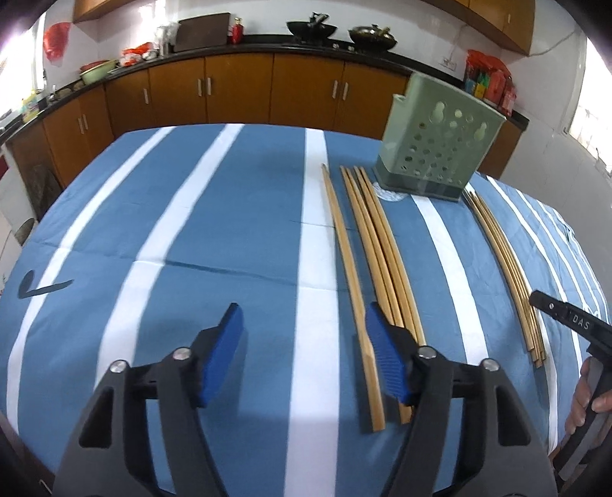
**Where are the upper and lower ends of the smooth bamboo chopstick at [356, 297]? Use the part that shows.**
[323, 164] and [378, 430]

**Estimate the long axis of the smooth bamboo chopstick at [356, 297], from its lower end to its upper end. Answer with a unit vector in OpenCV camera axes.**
[-0.08, -0.77, 0.64]

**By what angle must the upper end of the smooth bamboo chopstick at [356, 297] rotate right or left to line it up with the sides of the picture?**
Turn it right by 12 degrees

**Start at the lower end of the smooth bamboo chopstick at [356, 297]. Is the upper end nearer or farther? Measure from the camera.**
Farther

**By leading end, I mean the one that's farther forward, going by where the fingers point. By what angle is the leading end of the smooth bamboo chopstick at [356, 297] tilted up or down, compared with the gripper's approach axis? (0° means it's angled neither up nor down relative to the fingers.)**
Up by 35 degrees

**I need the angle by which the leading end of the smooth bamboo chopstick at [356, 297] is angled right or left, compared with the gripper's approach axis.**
Left by 5 degrees

